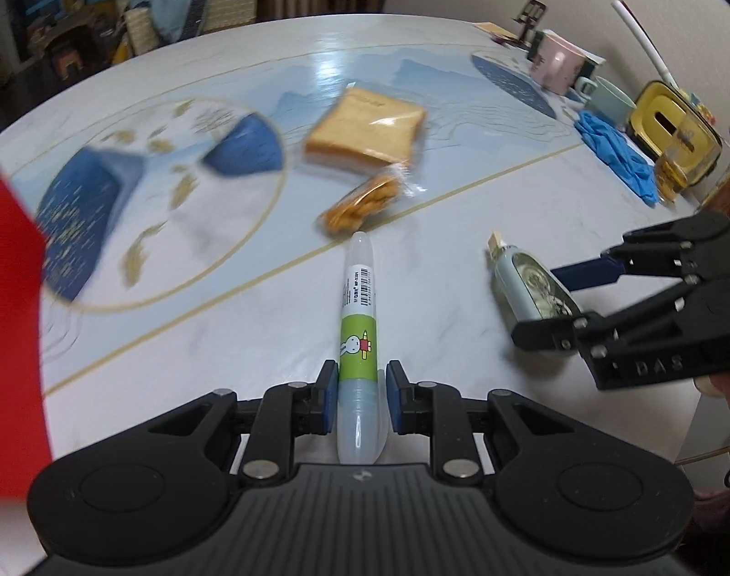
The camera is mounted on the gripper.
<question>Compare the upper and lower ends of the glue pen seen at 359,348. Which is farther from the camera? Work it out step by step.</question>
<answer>Ends: lower 359,464; upper 359,231
Axis, upper to lower (right, down, forward): [0.01, 0.76, -0.65]
Result: upper</answer>
